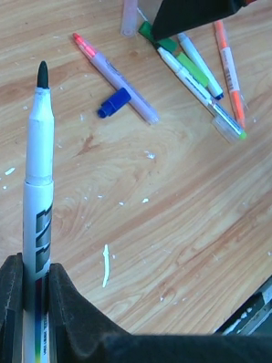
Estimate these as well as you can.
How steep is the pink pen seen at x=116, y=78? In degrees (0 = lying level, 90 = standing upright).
1°
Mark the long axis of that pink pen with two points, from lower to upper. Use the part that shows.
x=157, y=121 and x=73, y=34
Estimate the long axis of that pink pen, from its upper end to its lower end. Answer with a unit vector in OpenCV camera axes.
x=0.67, y=0.68, z=0.30
